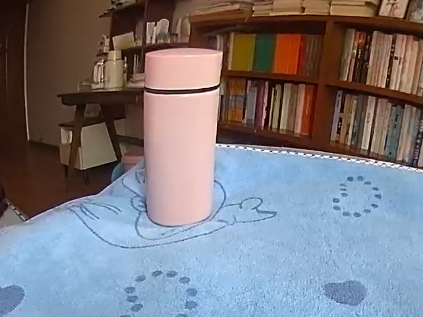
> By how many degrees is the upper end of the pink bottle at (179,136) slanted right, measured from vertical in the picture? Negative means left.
5
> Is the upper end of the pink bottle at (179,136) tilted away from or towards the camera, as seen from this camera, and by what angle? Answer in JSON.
{"direction": "towards", "degrees": 19}
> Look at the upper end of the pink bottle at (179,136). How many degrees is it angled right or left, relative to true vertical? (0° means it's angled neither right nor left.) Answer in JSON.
{"direction": "right", "degrees": 4}
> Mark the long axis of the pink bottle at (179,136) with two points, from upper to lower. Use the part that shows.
(190,47) and (175,227)
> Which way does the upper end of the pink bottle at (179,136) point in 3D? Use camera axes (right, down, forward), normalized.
x=0.08, y=-0.93, z=-0.36
